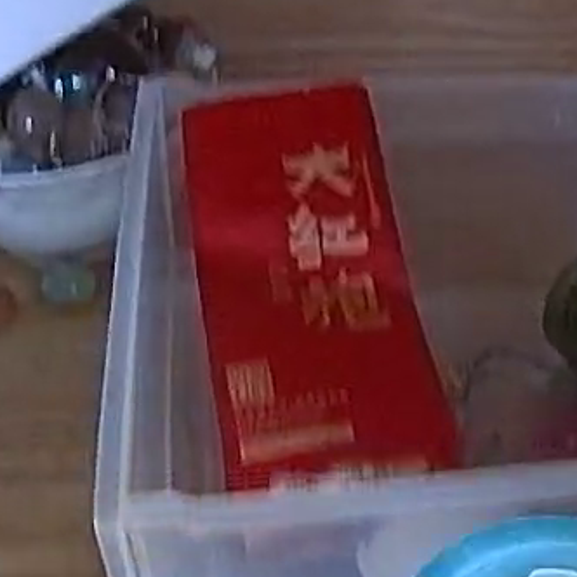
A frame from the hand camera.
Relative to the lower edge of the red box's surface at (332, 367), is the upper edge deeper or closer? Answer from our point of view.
Deeper

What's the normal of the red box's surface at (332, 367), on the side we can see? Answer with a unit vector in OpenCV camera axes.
[0.03, -0.65, -0.76]

